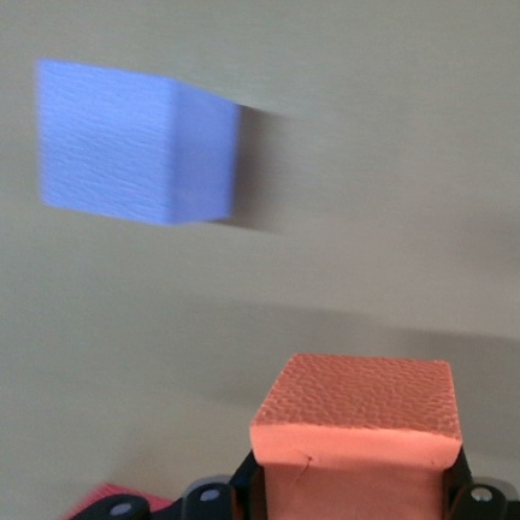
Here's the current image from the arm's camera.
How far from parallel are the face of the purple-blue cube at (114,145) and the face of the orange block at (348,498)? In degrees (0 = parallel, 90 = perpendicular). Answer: 7°
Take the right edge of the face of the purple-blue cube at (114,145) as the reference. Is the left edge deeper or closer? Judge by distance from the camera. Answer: deeper
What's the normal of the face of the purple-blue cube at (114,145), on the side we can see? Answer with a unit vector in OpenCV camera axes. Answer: [-0.37, 0.18, -0.91]
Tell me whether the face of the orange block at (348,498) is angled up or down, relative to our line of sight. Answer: down
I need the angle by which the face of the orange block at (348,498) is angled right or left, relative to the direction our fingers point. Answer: left by 1°
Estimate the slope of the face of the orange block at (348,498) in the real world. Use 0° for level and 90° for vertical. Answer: 7°
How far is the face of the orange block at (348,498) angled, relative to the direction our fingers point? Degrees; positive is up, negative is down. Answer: -5
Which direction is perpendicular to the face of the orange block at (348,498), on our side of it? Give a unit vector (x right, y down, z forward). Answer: [-0.28, 0.11, -0.95]
